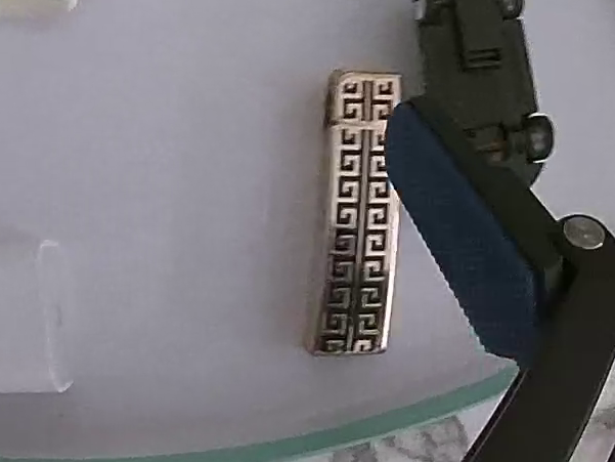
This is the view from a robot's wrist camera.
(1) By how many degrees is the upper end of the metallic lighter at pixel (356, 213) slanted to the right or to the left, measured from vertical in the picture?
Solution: 0 deg
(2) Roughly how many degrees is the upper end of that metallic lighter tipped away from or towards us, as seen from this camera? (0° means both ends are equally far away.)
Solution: 4 deg away
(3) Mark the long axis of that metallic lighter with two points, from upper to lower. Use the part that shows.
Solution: (351, 70) and (353, 354)
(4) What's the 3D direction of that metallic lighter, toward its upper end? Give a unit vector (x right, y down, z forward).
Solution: [-0.02, -1.00, 0.04]
